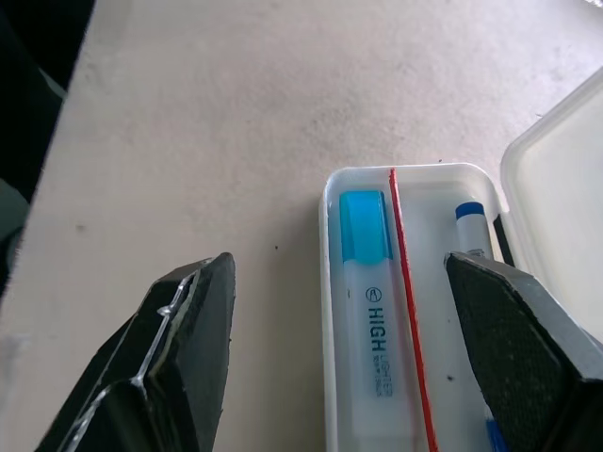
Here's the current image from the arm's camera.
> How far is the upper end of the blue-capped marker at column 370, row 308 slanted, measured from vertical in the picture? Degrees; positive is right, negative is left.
-5
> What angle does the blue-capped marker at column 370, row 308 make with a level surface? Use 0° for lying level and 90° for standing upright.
8 degrees
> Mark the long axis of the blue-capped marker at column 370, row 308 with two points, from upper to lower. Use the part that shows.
column 360, row 190 and column 381, row 443
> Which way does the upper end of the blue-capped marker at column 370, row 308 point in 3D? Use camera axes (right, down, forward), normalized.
x=-0.03, y=-0.95, z=0.31
